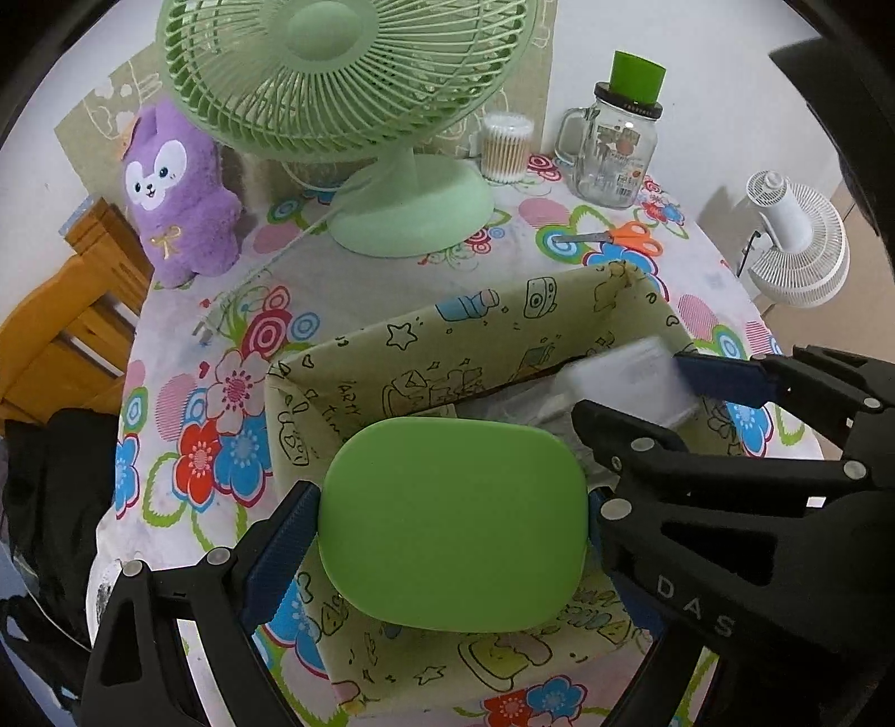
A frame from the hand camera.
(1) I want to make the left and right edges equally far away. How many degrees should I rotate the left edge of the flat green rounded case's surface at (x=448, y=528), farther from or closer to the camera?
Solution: Turn it closer to the camera by 1 degree.
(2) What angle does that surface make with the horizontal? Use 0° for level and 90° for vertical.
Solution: 4 degrees.
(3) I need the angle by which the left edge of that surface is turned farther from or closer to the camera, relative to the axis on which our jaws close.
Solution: Farther by 1 degree.
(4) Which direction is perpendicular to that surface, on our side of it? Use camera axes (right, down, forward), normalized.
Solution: [-0.02, -0.41, -0.91]
